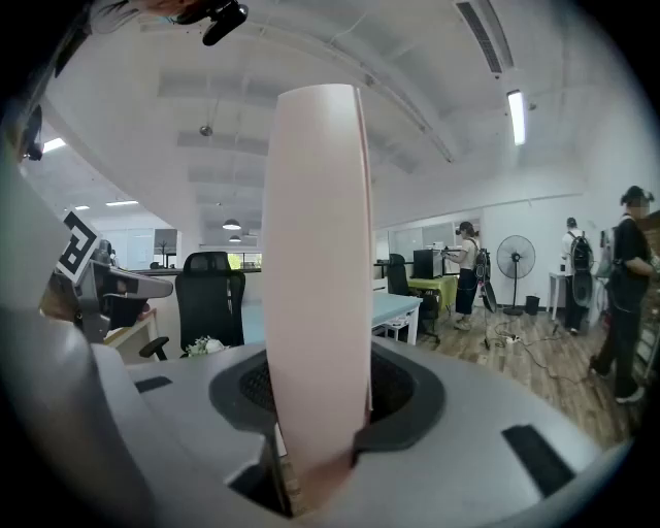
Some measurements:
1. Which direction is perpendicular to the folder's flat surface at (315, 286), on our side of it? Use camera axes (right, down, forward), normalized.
x=0.00, y=-0.01, z=-1.00
